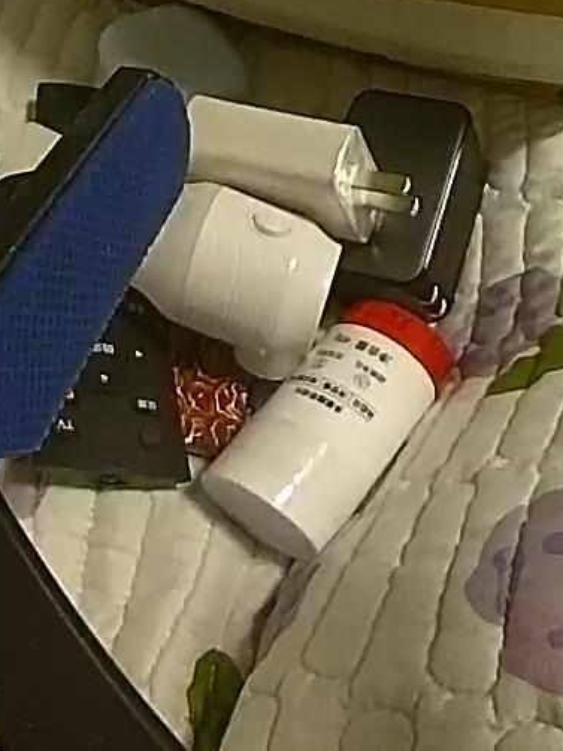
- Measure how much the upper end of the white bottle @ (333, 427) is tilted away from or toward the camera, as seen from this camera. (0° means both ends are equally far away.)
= away by 24 degrees
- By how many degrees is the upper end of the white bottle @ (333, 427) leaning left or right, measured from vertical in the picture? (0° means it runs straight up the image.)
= right by 37 degrees
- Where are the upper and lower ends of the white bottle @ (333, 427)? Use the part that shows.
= (414, 316) and (250, 535)
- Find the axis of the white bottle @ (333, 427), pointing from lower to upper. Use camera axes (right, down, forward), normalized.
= [0.57, -0.71, 0.41]
